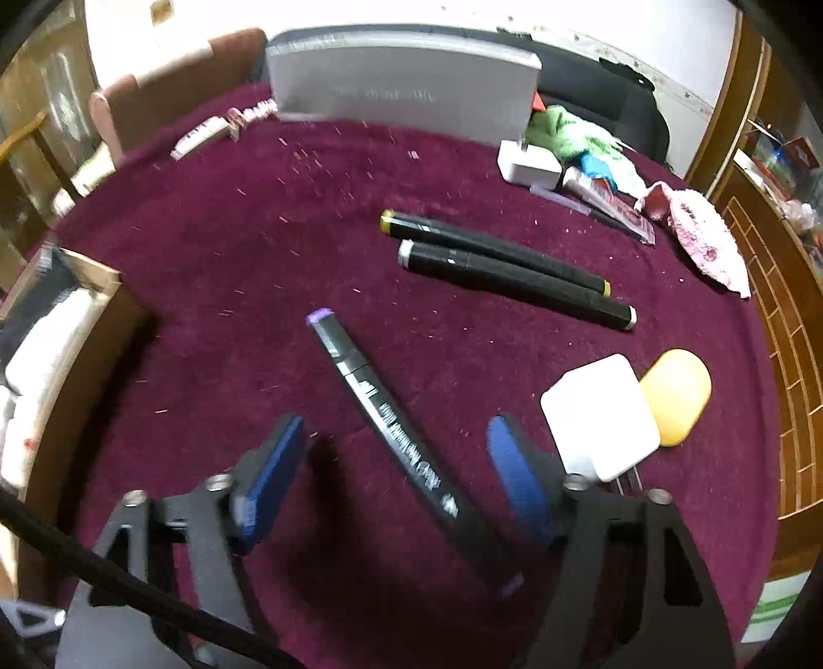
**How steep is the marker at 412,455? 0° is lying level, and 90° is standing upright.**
0°

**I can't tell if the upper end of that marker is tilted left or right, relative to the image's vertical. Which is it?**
left

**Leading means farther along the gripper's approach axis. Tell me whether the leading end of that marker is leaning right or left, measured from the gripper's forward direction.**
left

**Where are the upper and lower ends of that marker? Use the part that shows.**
316,310 and 515,590

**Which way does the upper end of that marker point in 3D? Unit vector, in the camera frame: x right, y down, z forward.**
(-0.57, -0.72, 0.39)

